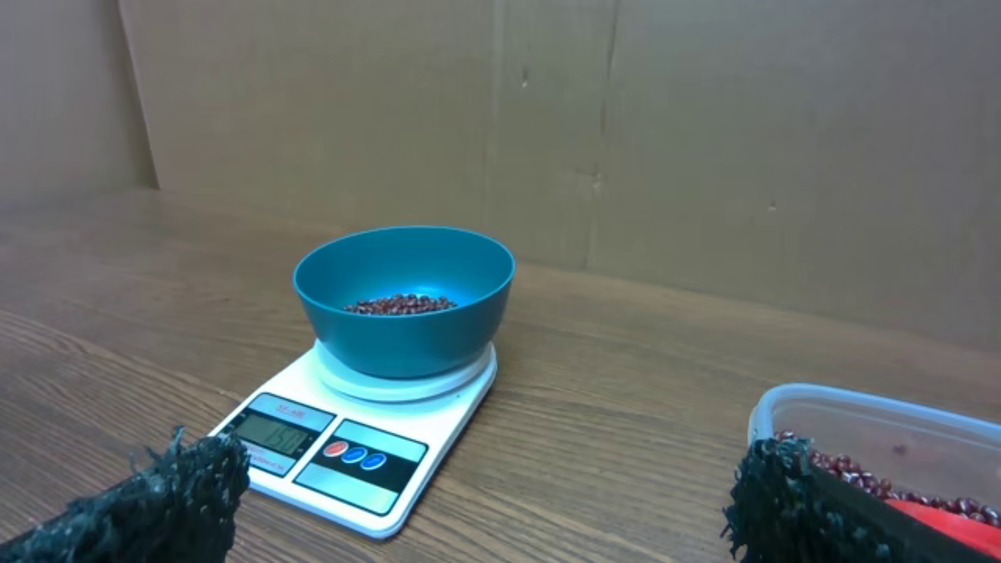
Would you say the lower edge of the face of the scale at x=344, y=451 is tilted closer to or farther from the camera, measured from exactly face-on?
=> Closer to the camera.
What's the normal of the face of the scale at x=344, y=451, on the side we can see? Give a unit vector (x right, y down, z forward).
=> x=-0.01, y=-0.85, z=-0.53
